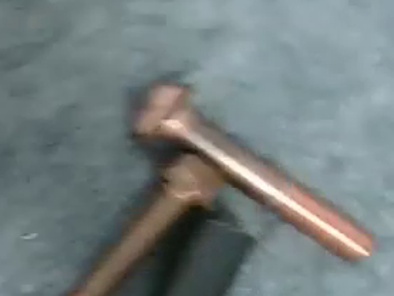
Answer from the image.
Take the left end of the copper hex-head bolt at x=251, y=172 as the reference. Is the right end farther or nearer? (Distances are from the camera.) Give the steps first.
Ends: right x=367, y=255; left x=145, y=97
Axis, left to right (right, down, forward): (0.79, 0.60, 0.11)
Result: Farther

